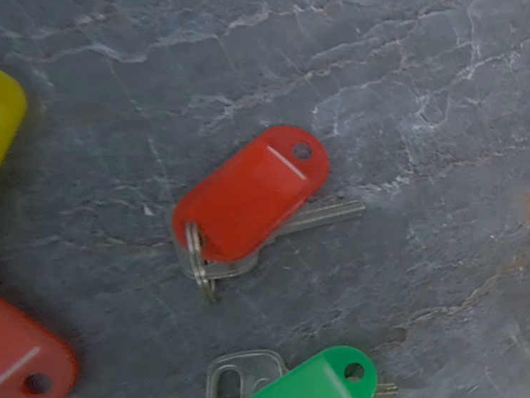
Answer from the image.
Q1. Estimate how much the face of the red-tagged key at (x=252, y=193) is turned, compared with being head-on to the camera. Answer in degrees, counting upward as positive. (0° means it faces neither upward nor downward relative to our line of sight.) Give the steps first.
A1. Normal (right, down, forward): x=-0.14, y=-0.26, z=-0.95
Result: 16

